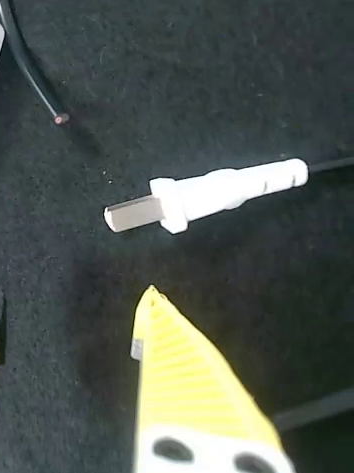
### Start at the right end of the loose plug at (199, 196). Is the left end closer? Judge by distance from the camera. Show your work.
Ends: left (105, 220); right (309, 167)
Axis, right to left (right, down, forward): (-0.96, 0.25, -0.14)
Result: yes

